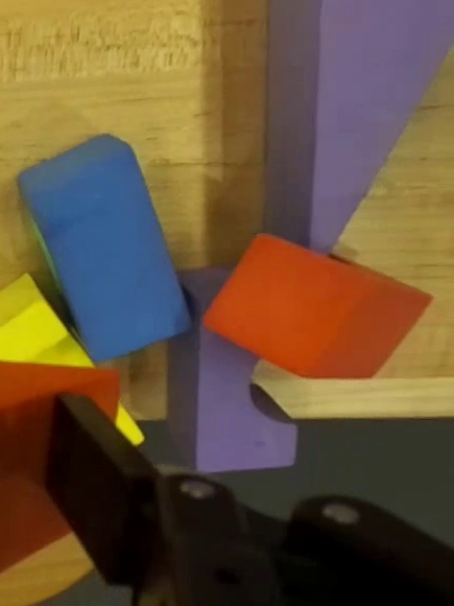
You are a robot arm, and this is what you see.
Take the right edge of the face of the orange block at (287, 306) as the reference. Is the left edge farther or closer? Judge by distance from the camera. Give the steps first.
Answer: Normal (right, down, forward): (-0.41, -0.05, -0.91)
Result: Farther
